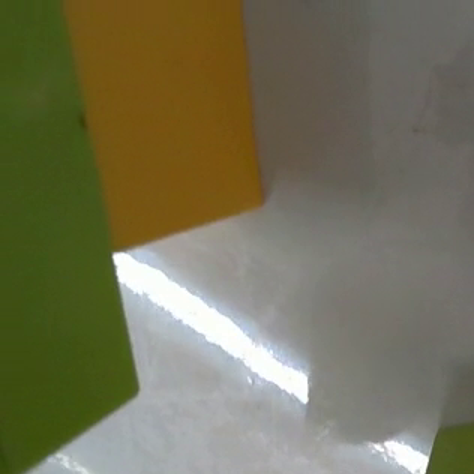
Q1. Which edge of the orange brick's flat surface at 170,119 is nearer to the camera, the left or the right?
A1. left

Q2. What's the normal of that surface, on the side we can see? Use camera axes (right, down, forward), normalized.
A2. (0.88, 0.01, -0.47)

